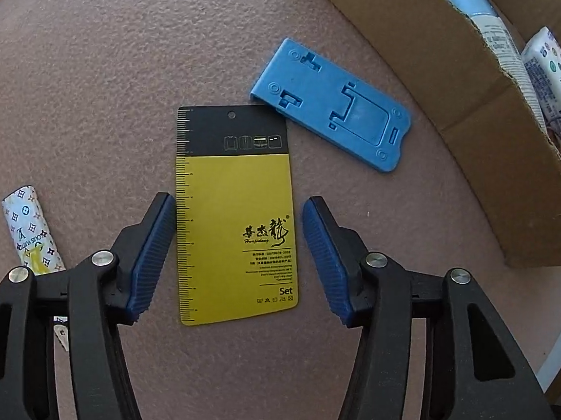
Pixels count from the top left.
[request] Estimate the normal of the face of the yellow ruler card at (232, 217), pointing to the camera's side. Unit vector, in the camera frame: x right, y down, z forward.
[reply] [0.14, -0.07, -0.99]
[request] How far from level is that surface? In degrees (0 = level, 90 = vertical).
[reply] 0°.
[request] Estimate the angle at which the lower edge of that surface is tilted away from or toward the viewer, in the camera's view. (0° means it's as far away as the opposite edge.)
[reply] Toward by 3°.
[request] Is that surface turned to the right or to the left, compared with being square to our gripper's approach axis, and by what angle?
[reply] Left by 1°.
